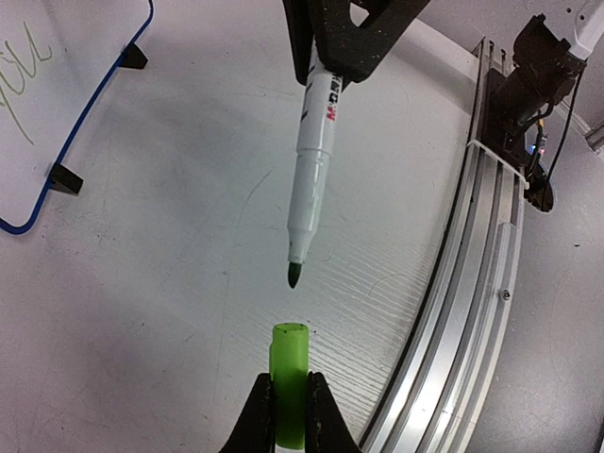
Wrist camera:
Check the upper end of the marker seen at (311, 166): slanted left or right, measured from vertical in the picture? Right
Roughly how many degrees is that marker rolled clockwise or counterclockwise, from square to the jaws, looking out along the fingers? Clockwise by 10 degrees
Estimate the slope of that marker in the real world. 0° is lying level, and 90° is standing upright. 22 degrees
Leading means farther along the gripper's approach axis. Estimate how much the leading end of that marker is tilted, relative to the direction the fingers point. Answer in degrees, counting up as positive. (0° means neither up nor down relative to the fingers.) 62
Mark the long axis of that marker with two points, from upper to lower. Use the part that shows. (329, 45) and (292, 287)
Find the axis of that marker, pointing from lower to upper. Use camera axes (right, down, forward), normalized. (0.15, -0.99, 0.03)
